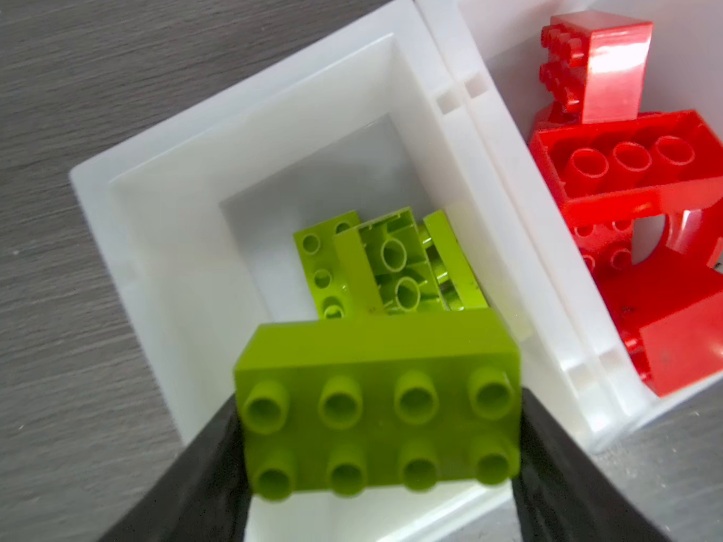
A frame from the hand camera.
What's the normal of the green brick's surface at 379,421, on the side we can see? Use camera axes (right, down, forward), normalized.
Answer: x=-0.03, y=0.30, z=-0.95
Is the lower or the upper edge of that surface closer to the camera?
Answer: upper
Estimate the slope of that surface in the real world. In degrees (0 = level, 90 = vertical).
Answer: 11 deg
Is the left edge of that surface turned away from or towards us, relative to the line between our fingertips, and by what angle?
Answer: 0 deg
